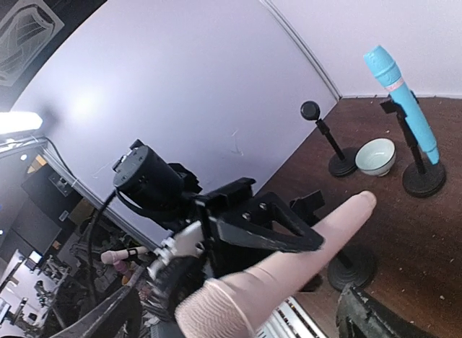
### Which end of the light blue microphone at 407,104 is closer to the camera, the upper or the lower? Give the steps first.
Ends: upper 371,50; lower 437,162
Axis, lower to upper (right, down, forward): (-0.69, -0.71, -0.14)
Result: upper

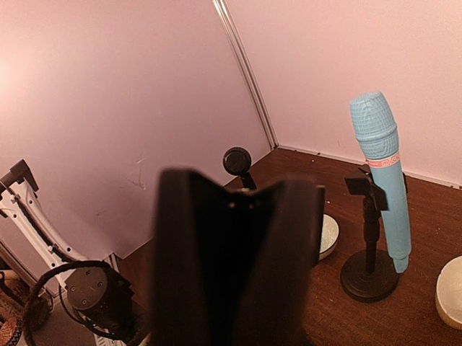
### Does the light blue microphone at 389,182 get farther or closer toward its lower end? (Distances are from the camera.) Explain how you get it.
Ends: lower 402,272; upper 363,95
Axis, upper to lower (right, down, forward): (0.46, 0.85, 0.26)
Result: farther

